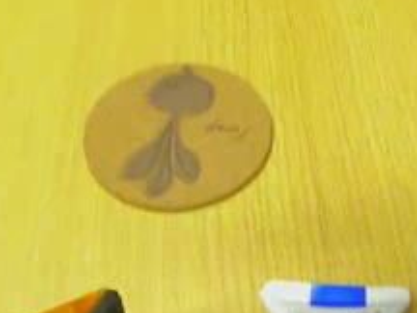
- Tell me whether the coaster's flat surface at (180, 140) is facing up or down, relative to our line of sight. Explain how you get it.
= Normal (right, down, forward): (-0.09, -0.53, -0.84)
Result: up
